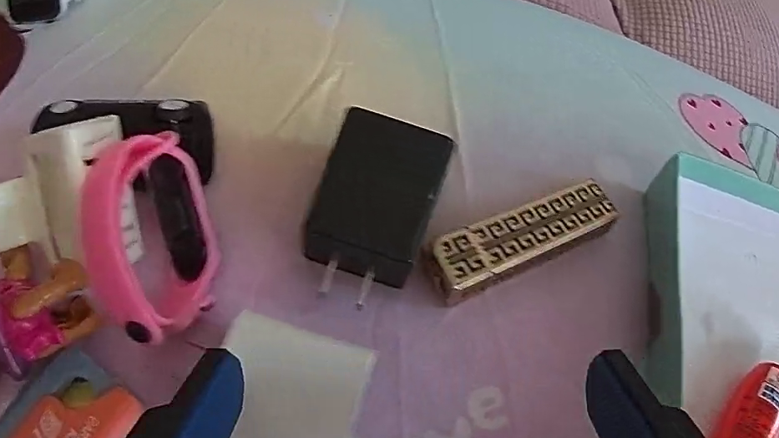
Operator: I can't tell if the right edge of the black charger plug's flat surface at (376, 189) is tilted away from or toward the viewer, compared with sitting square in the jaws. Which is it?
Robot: away
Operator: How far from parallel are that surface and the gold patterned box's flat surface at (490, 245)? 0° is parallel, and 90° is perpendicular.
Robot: 7°
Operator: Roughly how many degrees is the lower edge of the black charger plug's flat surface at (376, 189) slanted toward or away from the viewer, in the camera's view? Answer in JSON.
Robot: {"direction": "toward", "degrees": 27}
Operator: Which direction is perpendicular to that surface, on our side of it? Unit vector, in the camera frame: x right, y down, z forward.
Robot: [0.12, -0.41, -0.91]
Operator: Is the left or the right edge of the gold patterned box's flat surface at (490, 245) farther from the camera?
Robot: right
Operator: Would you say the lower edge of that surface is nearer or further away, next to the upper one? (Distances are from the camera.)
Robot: nearer
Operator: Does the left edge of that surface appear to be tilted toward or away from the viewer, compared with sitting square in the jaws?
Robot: toward
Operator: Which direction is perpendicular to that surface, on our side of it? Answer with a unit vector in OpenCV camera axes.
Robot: [0.14, -0.51, -0.85]
